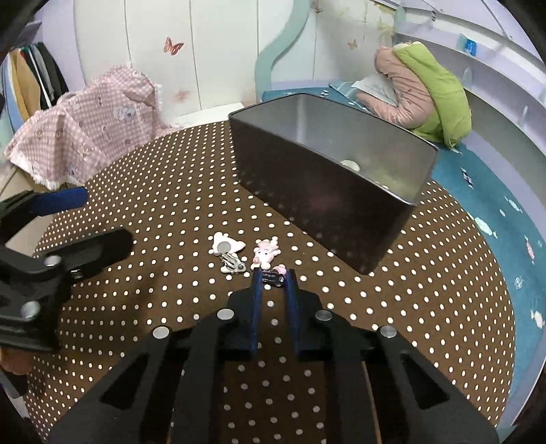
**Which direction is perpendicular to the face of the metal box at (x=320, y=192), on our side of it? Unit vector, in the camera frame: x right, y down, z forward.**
(-0.72, 0.54, -0.43)

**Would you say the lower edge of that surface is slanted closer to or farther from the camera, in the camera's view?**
farther from the camera

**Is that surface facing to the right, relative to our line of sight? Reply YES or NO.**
NO

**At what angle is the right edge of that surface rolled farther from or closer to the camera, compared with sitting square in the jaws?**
closer to the camera by 46 degrees

